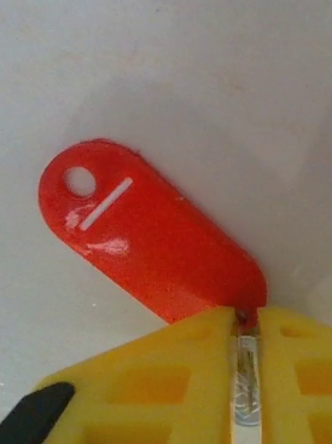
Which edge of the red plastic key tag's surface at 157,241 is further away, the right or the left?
The left edge
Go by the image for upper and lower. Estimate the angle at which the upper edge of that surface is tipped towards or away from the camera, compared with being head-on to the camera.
Towards the camera by 28 deg
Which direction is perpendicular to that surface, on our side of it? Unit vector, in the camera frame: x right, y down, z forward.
(-0.11, 0.42, -0.90)
